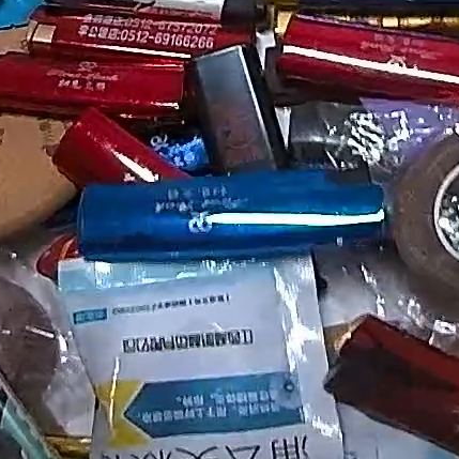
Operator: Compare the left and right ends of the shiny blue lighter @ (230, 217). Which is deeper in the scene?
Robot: Left
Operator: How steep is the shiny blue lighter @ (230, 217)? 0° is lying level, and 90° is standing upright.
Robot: 3 deg
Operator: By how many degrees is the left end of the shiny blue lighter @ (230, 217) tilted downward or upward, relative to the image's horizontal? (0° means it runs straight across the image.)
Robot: 4 deg down
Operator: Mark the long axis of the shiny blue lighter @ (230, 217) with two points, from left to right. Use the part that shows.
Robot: (76, 223) and (384, 201)
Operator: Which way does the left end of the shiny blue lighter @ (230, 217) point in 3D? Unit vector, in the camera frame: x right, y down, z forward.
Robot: [-0.99, 0.07, 0.14]
